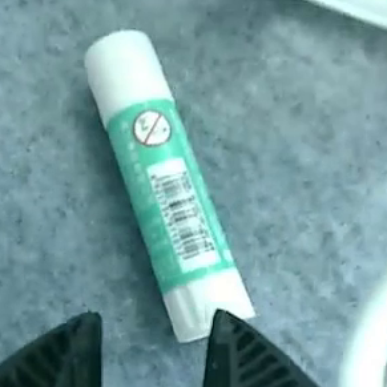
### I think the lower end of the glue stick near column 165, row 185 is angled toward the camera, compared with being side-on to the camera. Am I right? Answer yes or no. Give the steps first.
Ends: lower column 218, row 332; upper column 111, row 34
Axis, upper to lower (right, down, forward): [0.34, 0.91, -0.23]
Result: yes

